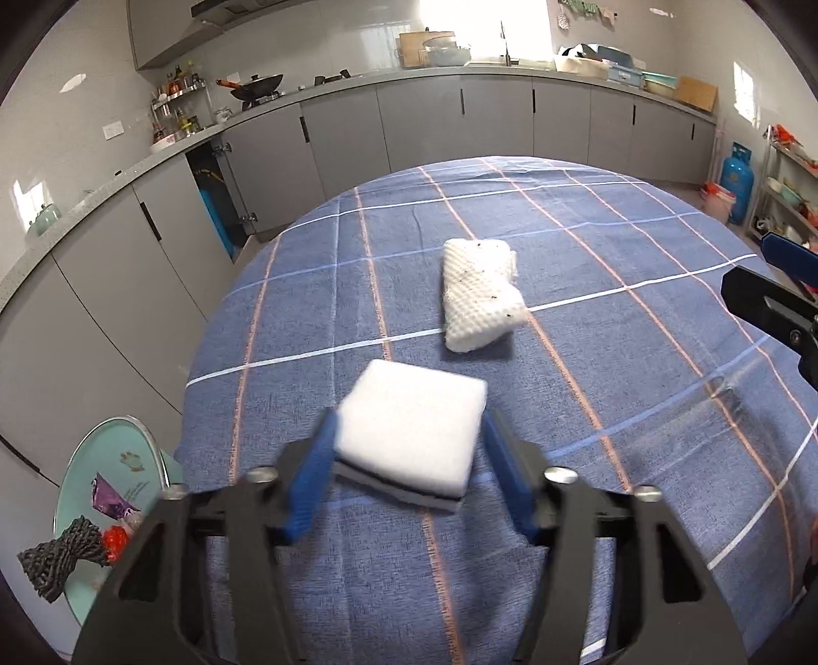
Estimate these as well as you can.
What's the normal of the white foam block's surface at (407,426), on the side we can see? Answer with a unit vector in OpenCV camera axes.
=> (-0.03, -0.72, -0.69)
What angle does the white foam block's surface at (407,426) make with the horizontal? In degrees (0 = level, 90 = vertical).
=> 5 deg
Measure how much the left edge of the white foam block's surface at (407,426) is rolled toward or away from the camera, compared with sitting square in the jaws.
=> 2 deg away from the camera
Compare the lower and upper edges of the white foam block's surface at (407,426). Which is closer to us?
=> the lower edge
